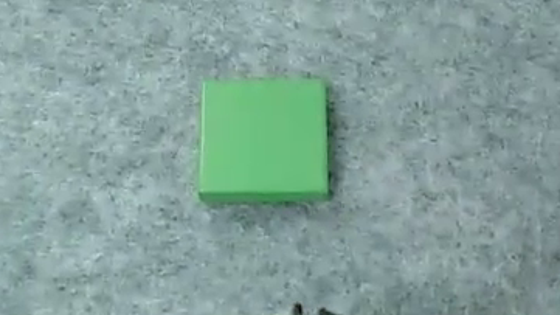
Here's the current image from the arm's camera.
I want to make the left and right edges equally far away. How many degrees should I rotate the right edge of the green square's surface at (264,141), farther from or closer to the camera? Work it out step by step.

Normal (right, down, forward): (-0.04, -0.39, -0.92)
Result: Turn it farther from the camera by 4°

